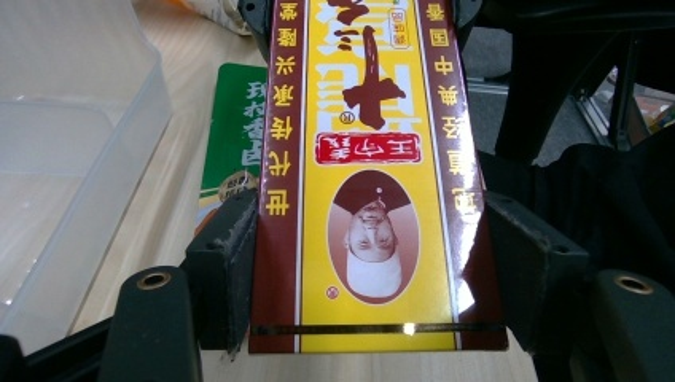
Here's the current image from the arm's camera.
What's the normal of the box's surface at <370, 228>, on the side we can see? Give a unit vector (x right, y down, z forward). [0.00, -0.34, -0.94]
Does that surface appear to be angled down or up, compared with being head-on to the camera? Up.
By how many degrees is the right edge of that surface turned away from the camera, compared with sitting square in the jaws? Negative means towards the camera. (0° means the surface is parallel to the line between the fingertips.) 0
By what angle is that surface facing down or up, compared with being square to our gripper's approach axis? 39° up.
